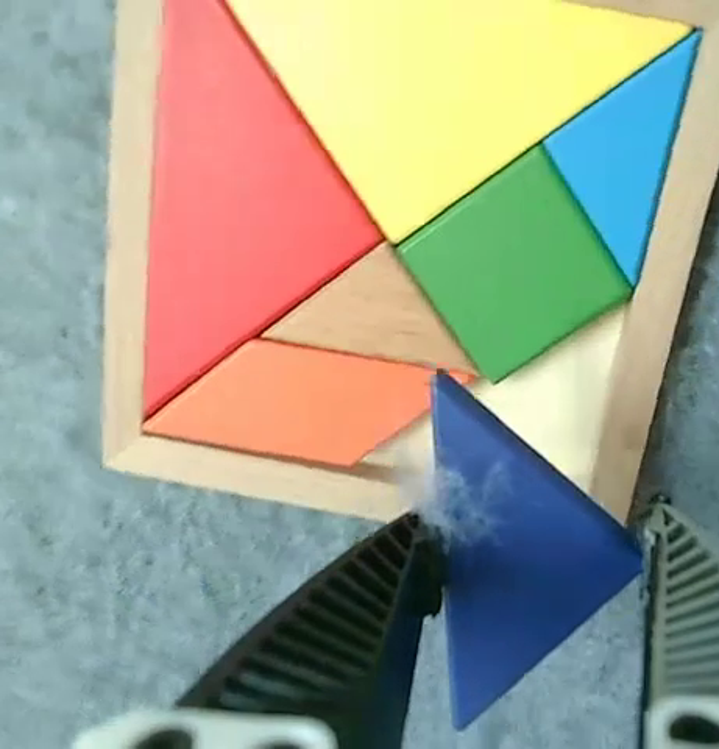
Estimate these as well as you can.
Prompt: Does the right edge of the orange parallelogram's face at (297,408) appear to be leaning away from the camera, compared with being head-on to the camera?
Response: No

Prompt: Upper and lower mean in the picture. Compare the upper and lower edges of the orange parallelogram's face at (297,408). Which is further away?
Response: The lower edge

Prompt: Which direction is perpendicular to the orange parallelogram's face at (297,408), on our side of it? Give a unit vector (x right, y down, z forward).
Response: x=-0.28, y=0.36, z=-0.89

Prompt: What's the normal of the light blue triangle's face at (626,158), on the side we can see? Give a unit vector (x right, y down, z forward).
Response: x=-0.25, y=0.32, z=-0.91

